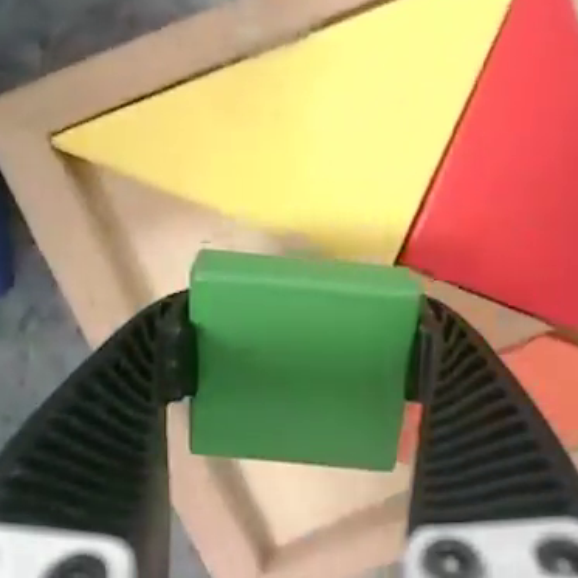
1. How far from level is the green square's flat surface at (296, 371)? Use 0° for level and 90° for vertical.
12 degrees
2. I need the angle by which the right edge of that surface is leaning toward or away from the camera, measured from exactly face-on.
toward the camera by 5 degrees
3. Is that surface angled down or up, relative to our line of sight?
down
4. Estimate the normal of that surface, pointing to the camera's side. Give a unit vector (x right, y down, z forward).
[-0.08, 0.43, -0.90]
